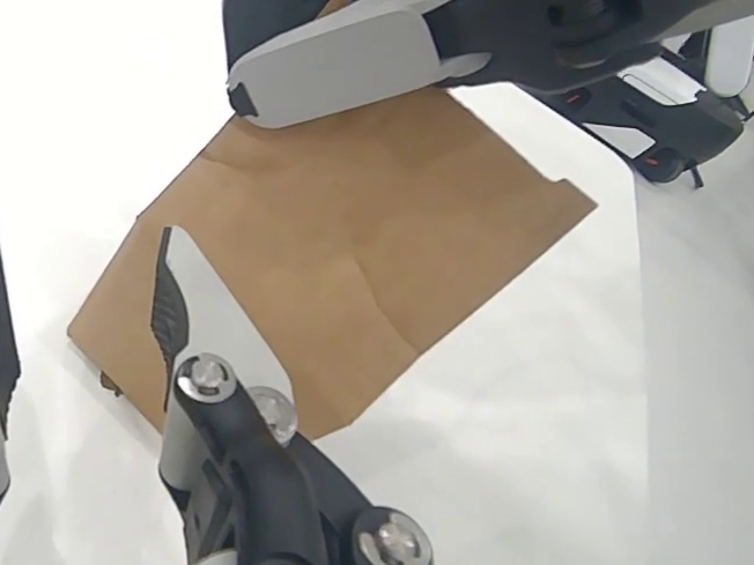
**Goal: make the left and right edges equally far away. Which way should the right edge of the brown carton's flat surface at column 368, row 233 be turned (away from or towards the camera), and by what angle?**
0 deg

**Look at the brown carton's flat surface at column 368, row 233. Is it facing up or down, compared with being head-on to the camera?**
Down

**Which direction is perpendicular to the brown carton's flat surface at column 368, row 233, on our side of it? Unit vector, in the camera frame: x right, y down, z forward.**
[0.01, 0.29, -0.96]

